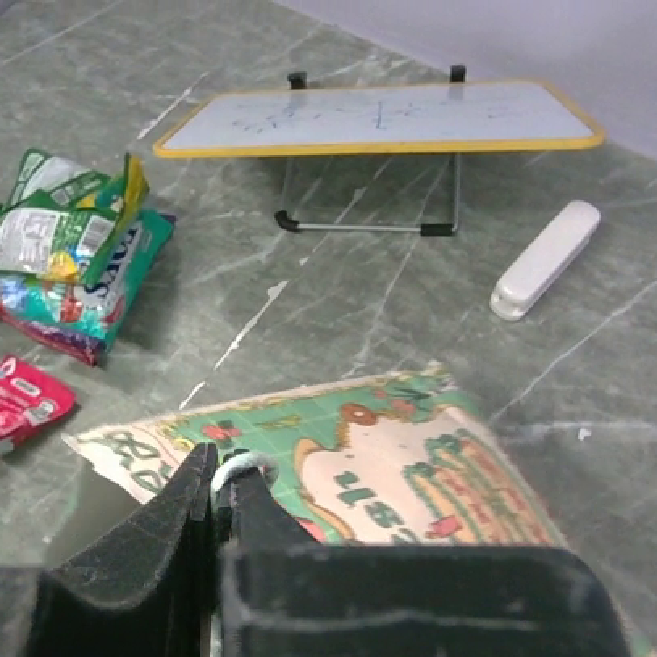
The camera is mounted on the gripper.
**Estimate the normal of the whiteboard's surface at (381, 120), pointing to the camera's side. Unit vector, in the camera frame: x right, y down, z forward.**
[-0.01, -0.87, -0.49]

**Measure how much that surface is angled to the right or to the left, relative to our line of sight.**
1° right

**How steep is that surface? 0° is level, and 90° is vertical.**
33°

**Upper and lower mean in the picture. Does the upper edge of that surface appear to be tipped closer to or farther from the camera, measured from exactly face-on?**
Farther

